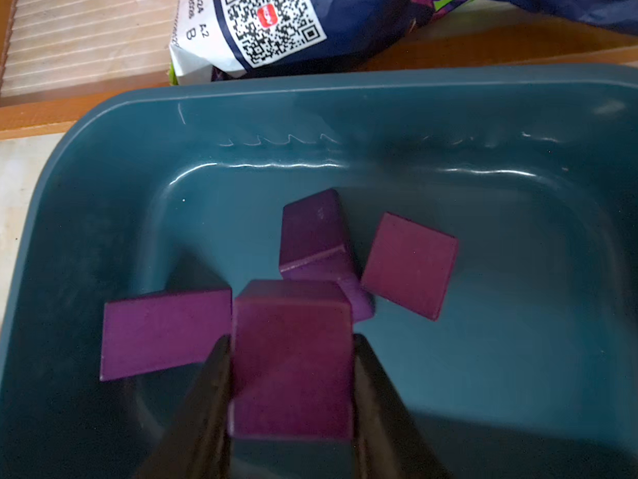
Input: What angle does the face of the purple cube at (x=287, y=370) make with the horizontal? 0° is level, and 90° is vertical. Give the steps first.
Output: Normal (right, down, forward): [0.04, 0.07, -1.00]
Up: [-0.21, -0.02, -0.98]
Result: 15 degrees
